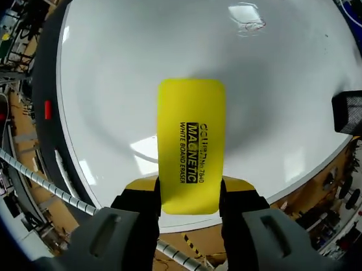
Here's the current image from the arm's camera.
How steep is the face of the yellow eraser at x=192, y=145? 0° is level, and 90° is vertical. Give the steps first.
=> Normal (right, down, forward): x=-0.02, y=0.07, z=-1.00
Up: x=-0.09, y=0.18, z=-0.98
Result: 7°.
